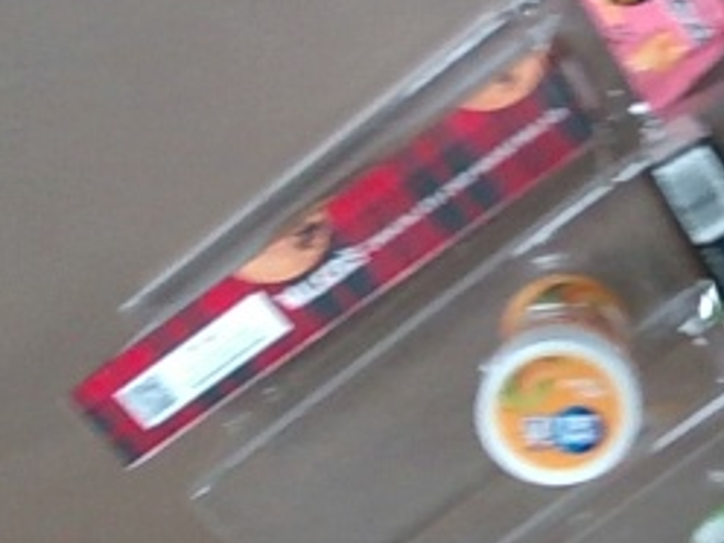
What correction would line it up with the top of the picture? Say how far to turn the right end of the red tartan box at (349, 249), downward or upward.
Turn it down by 36°.
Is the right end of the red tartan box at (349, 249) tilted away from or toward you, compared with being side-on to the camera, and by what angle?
Toward by 21°.
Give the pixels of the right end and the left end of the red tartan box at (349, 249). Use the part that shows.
(576, 87) and (97, 430)
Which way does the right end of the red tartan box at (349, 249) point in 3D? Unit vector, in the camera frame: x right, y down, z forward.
x=0.76, y=-0.55, z=-0.34
